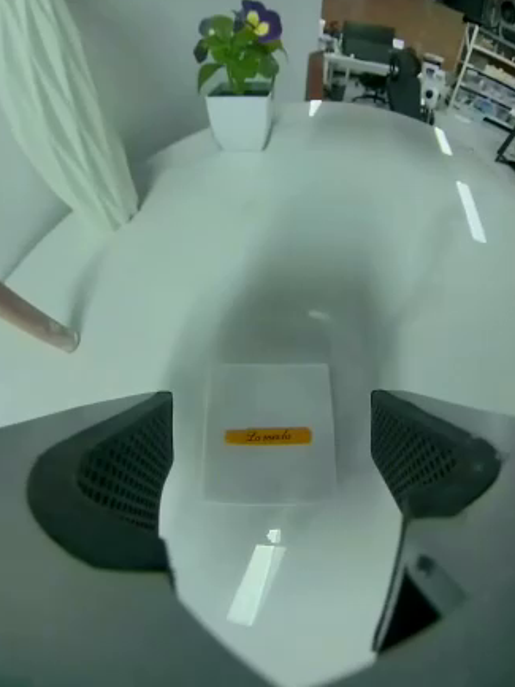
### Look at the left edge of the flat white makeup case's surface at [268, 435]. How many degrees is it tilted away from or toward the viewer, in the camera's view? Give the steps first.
Normal (right, down, forward): (-0.06, -0.30, -0.95)
Result: away by 1 degree

